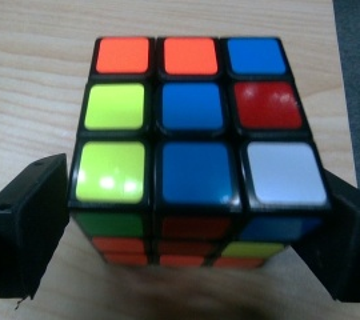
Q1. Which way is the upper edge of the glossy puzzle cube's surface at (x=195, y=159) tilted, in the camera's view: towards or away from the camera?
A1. away

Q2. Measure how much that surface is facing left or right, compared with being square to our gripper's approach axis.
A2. 3 degrees left

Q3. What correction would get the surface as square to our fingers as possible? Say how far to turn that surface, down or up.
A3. turn it 42 degrees down

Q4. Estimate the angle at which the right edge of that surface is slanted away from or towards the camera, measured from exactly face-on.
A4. 9 degrees away

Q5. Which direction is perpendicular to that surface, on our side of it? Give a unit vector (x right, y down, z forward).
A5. (0.09, -0.41, -0.91)

